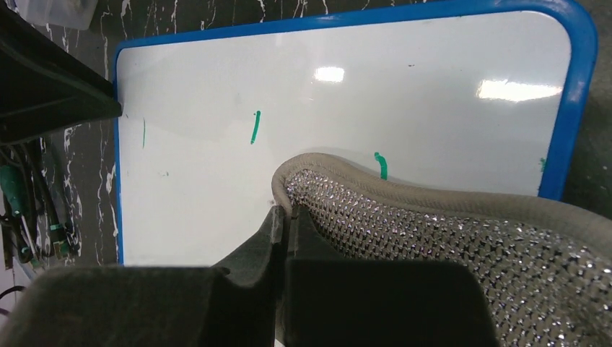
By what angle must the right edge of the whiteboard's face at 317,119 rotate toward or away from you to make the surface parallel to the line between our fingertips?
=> Turn it away from me by 36 degrees.
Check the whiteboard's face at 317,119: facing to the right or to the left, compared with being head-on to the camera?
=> To the left.
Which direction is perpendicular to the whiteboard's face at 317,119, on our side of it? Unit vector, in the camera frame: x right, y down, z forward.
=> x=-0.58, y=0.11, z=-0.81
